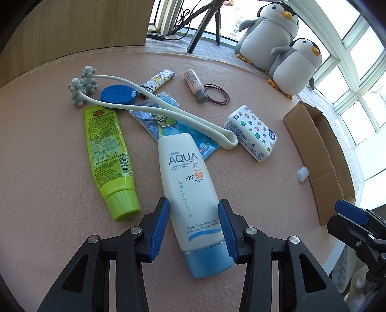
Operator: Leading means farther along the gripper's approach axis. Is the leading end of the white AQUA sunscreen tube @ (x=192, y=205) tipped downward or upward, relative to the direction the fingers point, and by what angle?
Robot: upward by 51°
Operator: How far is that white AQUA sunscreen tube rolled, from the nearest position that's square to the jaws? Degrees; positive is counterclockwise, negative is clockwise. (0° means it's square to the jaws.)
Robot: 19
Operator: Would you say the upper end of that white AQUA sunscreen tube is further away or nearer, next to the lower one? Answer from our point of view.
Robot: further away
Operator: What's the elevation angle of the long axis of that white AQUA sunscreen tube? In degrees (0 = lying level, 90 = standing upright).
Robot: 2°
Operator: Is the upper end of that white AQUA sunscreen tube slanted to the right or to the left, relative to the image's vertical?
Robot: to the left
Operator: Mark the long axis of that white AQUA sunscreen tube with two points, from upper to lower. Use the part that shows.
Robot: (x=173, y=133) and (x=213, y=275)
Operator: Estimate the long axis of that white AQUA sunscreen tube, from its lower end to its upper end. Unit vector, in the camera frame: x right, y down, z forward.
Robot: (-0.26, -0.87, 0.42)
